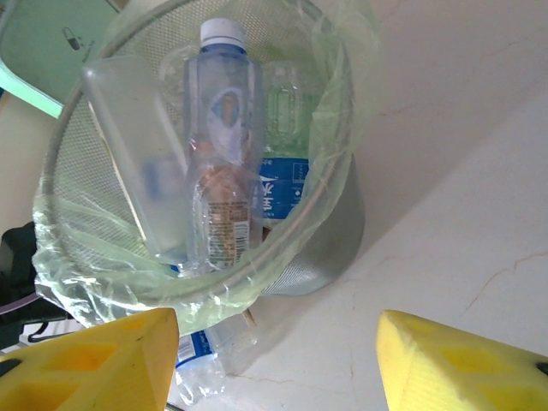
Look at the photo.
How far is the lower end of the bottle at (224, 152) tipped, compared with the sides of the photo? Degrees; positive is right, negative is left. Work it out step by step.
Ends: lower (224, 272); upper (224, 19)
Result: 0
